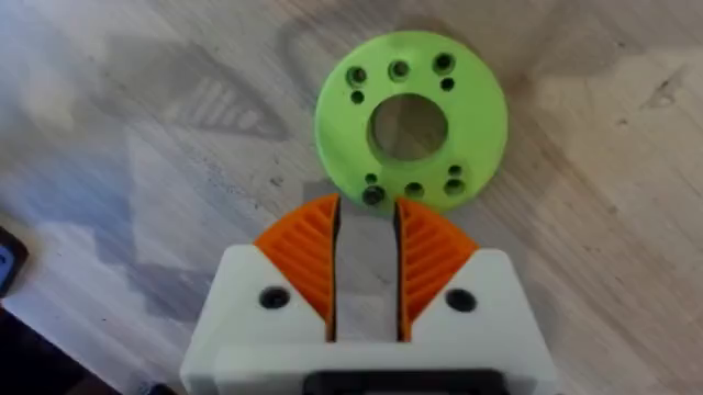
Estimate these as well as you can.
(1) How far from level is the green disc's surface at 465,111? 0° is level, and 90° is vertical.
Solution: 4°
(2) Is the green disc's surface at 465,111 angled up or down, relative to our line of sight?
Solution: down
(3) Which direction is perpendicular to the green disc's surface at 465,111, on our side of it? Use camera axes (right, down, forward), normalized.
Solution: (-0.18, 0.42, -0.89)
